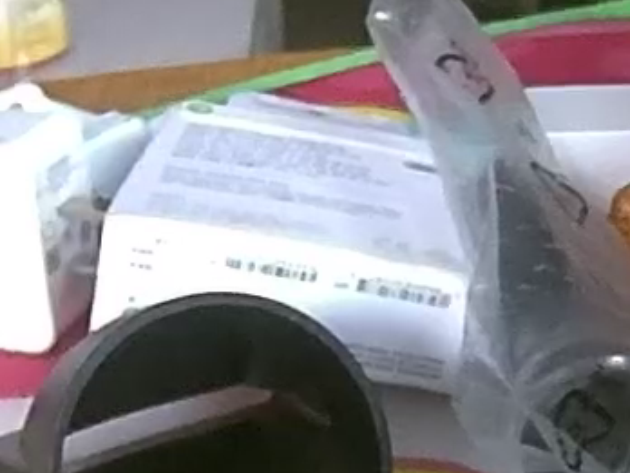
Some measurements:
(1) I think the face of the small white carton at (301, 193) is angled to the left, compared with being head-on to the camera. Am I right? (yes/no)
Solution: no
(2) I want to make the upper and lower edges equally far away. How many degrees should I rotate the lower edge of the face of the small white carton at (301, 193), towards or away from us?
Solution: turn it 67 deg away from us
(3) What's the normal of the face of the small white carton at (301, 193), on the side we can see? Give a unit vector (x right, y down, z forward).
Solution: (0.11, -0.90, -0.41)
